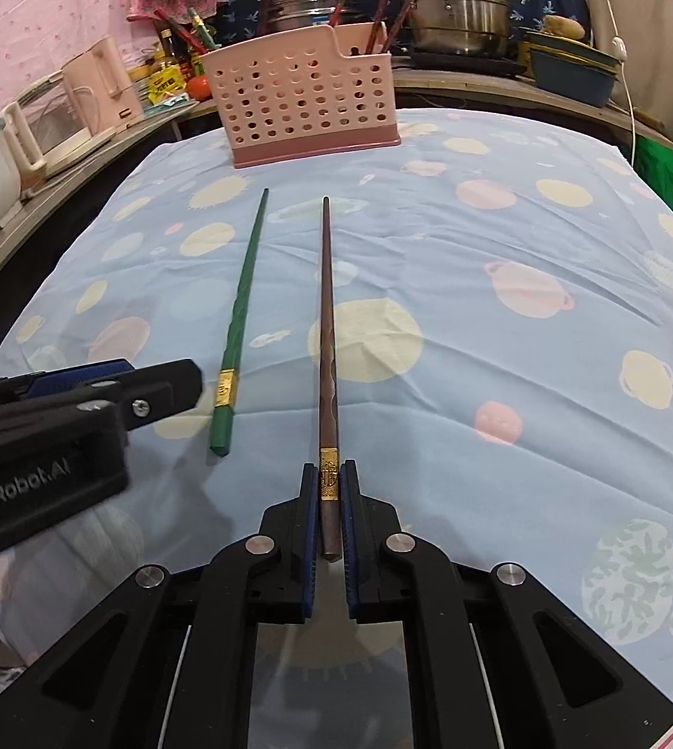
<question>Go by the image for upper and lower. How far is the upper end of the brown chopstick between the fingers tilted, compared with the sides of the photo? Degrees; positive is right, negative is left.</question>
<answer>-1</answer>
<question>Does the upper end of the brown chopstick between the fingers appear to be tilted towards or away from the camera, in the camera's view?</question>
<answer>Away</answer>
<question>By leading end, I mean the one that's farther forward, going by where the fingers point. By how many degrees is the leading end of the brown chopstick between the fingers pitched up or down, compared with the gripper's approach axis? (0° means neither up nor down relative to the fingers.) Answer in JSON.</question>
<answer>{"direction": "up", "degrees": 39}</answer>
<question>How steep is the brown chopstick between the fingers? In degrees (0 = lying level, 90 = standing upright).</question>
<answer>3 deg</answer>
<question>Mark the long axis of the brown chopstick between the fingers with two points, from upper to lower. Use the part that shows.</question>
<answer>x=325, y=196 and x=331, y=562</answer>
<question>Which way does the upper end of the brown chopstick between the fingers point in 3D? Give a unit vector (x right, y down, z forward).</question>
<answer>[-0.03, -0.78, 0.62]</answer>
